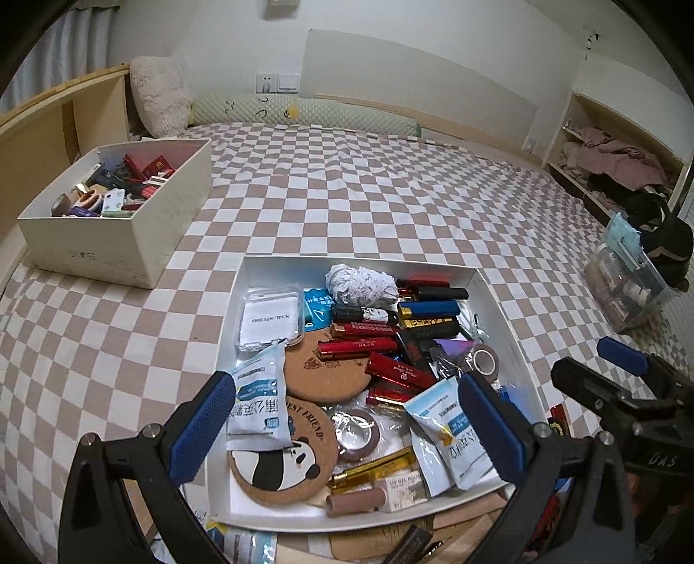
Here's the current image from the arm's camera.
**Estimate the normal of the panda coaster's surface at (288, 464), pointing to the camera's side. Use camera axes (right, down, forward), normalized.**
(-0.18, -0.75, -0.64)

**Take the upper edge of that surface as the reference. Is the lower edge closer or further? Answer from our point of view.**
closer

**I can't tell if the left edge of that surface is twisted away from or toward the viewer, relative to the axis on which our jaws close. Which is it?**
away

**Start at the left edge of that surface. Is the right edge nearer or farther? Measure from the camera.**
nearer

